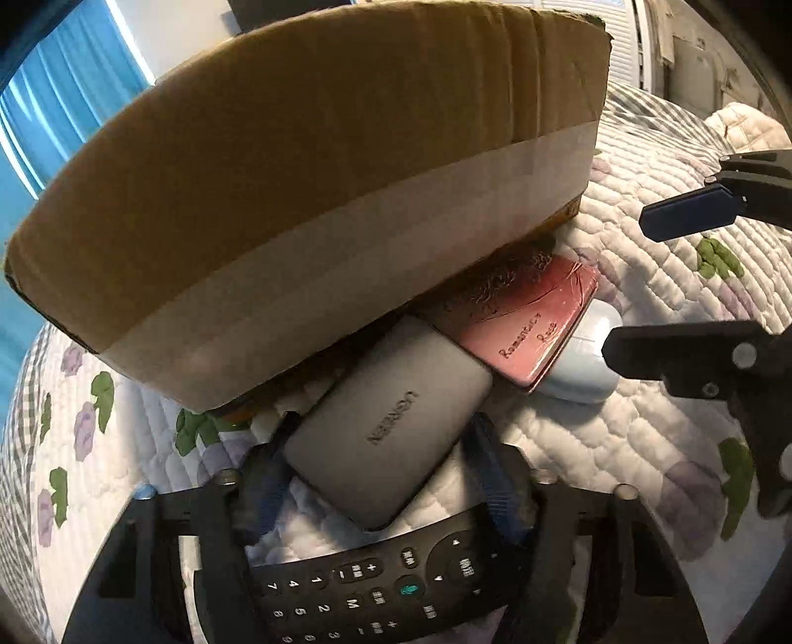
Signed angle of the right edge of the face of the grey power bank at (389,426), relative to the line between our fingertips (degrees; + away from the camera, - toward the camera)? -2
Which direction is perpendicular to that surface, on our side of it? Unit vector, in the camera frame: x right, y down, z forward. [0.02, -0.43, -0.90]
